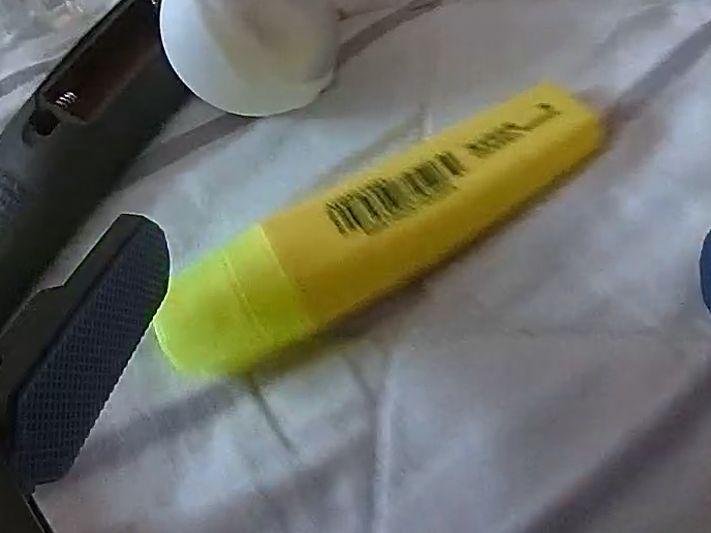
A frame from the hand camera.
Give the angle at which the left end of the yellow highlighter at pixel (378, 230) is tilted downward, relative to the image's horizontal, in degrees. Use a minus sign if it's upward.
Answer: 30
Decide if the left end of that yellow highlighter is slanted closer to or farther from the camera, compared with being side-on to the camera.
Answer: Closer.
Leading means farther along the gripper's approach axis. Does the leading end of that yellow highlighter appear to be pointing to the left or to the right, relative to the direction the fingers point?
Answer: Right.
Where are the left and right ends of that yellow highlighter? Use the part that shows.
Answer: (163, 348) and (587, 99)
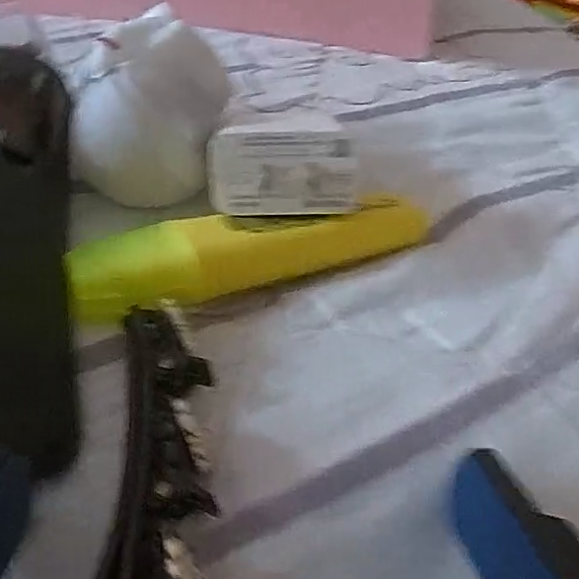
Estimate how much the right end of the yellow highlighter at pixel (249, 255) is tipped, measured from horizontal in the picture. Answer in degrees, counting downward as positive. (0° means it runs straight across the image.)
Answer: -10
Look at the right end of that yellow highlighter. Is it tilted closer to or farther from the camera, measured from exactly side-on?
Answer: Farther.
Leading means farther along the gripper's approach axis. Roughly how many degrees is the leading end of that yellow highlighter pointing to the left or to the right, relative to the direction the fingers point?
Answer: 71 deg right.
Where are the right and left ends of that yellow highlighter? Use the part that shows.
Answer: (431, 225) and (68, 288)
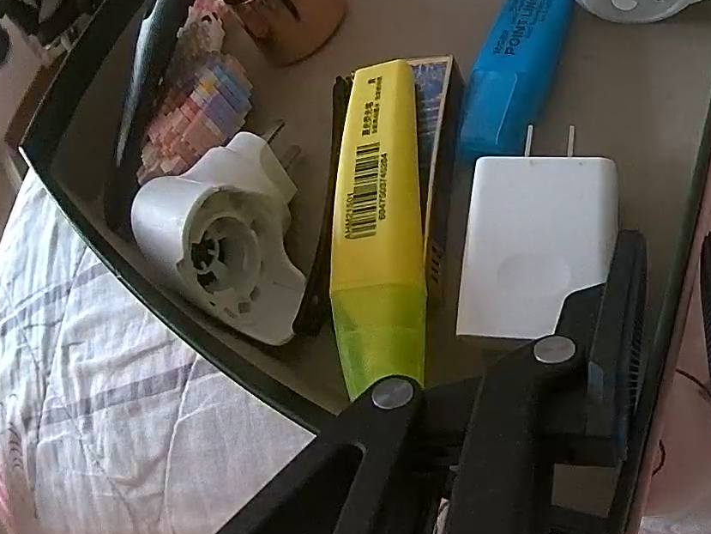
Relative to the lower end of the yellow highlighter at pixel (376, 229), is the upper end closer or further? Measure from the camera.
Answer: Further.
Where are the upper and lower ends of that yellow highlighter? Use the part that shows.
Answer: (382, 58) and (391, 398)
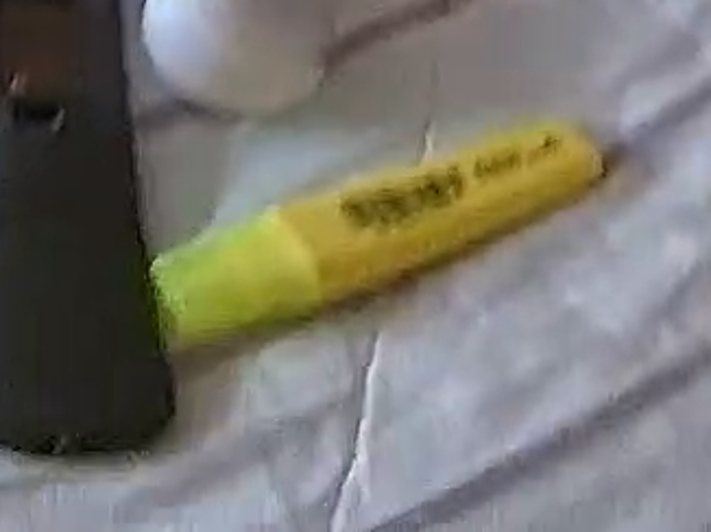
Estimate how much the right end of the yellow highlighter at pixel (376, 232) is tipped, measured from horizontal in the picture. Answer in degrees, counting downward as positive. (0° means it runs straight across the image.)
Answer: -21
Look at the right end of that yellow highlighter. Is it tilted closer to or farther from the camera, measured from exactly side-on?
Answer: Farther.
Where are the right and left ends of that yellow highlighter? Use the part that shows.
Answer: (591, 137) and (153, 309)
